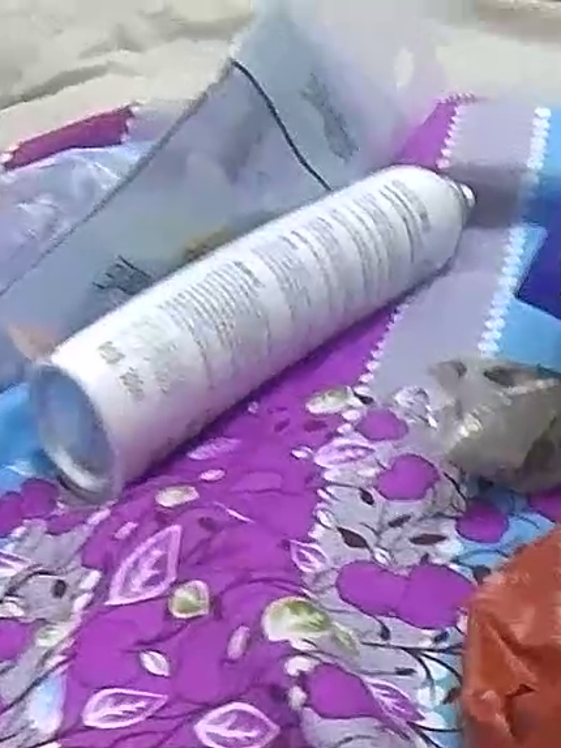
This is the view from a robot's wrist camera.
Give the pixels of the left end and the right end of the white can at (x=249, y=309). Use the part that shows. (x=51, y=460) and (x=465, y=185)
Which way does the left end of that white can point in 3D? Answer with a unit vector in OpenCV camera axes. [-0.66, 0.46, -0.60]
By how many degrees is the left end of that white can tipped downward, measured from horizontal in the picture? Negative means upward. 34
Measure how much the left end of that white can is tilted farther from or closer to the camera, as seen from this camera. 39 deg closer to the camera
